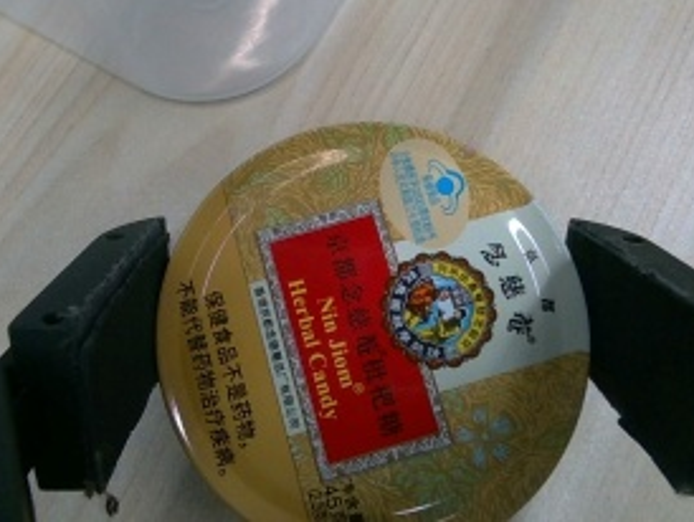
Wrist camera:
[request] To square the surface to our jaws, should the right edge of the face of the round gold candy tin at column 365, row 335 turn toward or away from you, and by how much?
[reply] 0 deg
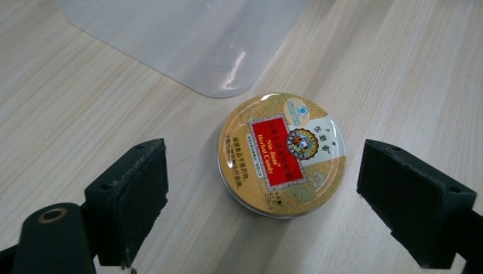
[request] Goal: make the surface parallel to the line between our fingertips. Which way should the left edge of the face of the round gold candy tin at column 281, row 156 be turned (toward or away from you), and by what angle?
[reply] turn it 1 deg away from me
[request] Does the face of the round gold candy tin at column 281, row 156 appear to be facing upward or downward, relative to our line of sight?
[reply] upward
